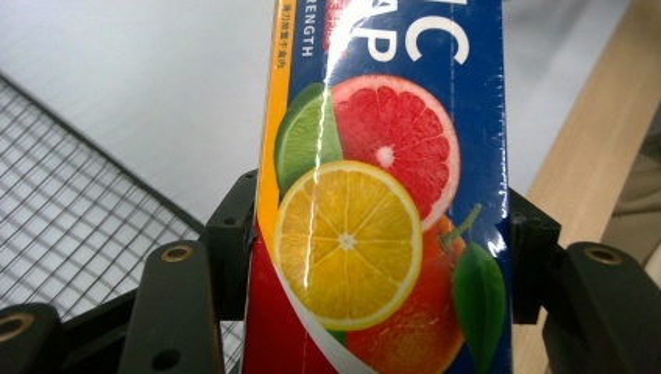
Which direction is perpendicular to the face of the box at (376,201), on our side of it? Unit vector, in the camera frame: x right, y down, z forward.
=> [-0.06, -0.18, -0.98]
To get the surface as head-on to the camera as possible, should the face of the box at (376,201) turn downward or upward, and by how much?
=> Turn it down by 8°
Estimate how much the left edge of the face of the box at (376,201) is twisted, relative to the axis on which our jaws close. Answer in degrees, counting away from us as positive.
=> 3
